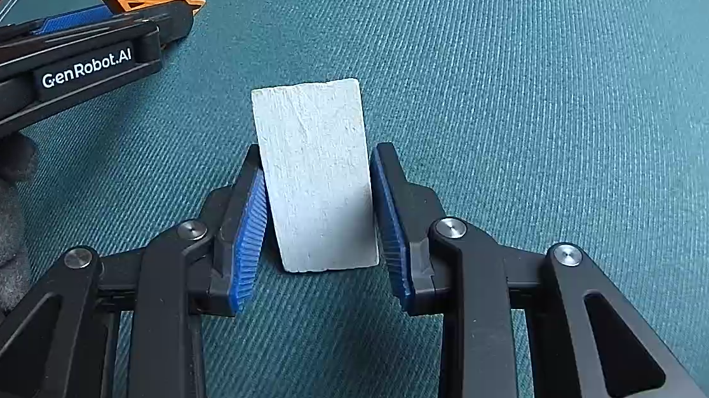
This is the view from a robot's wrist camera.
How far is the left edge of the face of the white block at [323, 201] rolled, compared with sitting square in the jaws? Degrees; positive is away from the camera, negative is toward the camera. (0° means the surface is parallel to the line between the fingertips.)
3
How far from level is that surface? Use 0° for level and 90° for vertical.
47°
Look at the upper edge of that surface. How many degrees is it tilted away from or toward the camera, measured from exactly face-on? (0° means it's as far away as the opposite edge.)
27° toward
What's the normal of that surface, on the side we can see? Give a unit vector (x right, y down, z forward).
(0.02, 0.45, -0.89)
